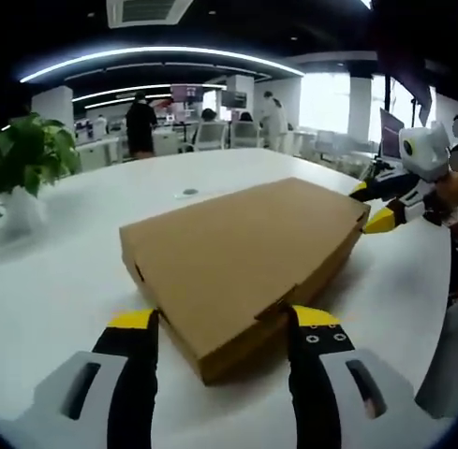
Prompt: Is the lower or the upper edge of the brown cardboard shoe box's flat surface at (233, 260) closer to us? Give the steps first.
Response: Normal (right, down, forward): (0.05, -0.84, -0.54)
Result: The lower edge

